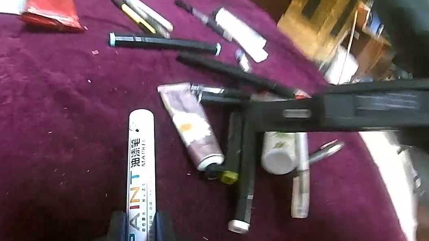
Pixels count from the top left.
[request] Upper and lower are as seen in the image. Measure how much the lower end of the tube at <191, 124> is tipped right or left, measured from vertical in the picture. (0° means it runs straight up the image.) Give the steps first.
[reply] Ends: lower <210, 168>; upper <170, 80>
Result: 24° right.
